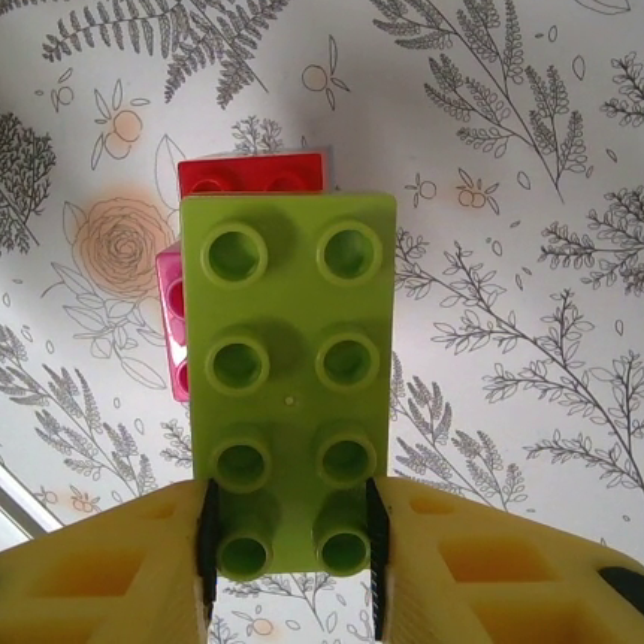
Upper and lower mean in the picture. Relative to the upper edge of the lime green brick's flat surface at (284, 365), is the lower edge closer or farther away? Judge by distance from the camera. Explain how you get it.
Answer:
Normal (right, down, forward): x=0.12, y=0.32, z=-0.94
Result: farther away
